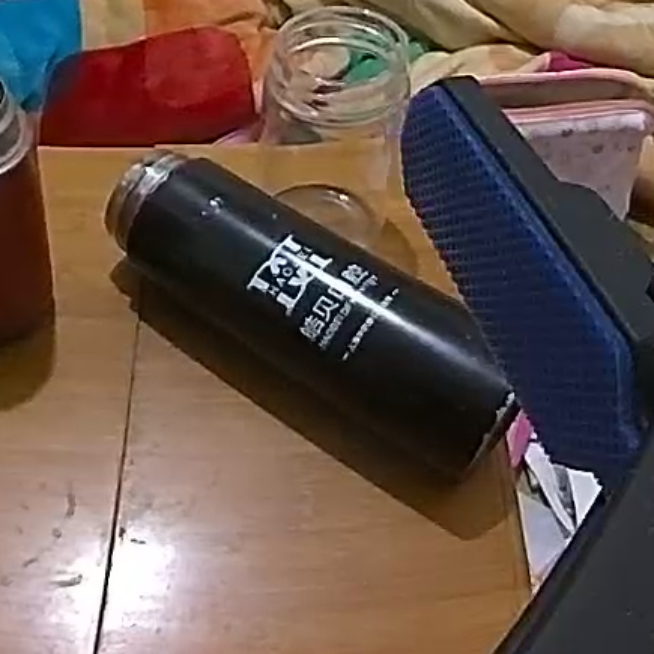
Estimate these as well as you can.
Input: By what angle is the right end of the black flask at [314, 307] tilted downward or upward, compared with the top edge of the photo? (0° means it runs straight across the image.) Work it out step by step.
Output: Ends: right [504, 430]; left [125, 173]
Result: down by 34°
